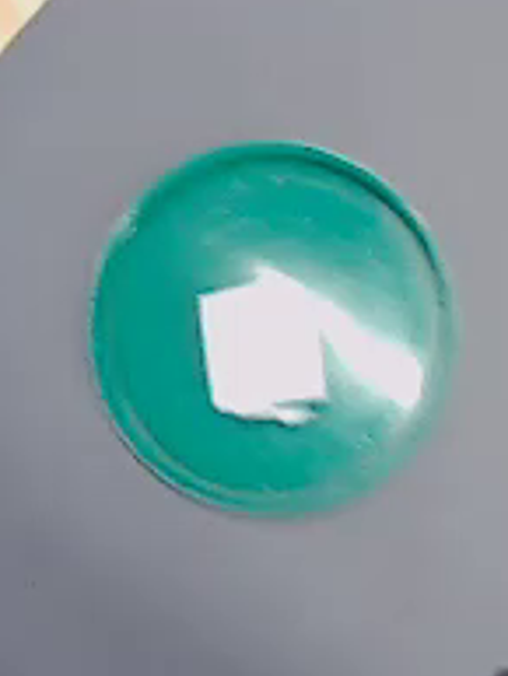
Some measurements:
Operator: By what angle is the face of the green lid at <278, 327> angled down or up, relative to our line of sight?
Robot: 13 degrees up
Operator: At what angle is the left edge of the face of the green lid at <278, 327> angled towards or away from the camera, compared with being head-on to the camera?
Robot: 8 degrees away
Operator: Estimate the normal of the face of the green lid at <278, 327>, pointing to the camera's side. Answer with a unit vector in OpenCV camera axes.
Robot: x=-0.17, y=-0.21, z=-0.96
